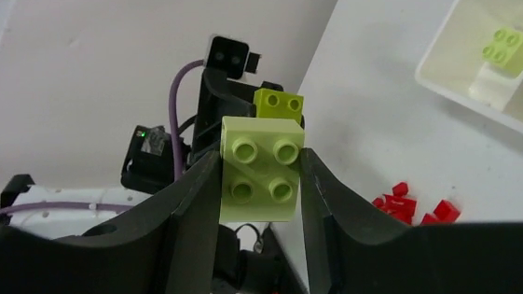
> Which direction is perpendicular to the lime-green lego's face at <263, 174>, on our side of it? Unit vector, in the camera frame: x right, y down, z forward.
x=0.10, y=0.26, z=-0.96
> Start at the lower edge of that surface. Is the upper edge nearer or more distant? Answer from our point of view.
nearer
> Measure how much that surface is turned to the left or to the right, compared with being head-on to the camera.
right by 6 degrees
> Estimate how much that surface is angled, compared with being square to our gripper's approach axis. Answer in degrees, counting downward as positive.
-40
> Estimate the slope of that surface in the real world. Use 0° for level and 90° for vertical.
82 degrees
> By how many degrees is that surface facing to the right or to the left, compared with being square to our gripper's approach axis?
right by 10 degrees
